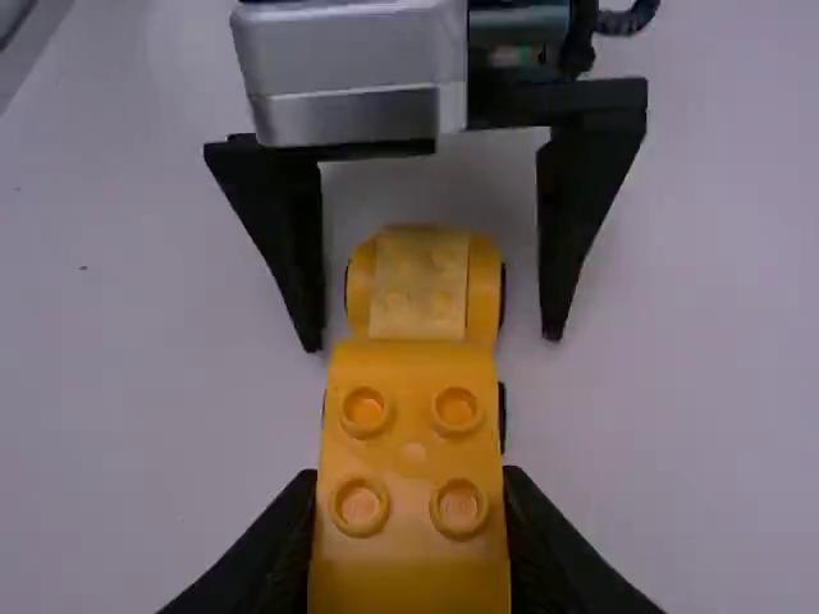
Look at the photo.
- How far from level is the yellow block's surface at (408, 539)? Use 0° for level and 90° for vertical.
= 5°
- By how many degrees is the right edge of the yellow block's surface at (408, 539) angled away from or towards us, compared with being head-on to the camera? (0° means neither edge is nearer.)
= 1° towards
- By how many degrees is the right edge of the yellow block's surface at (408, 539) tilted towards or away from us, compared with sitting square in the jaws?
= 0°
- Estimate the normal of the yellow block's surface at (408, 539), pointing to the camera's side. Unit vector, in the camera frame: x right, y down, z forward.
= (-0.01, -0.44, -0.90)
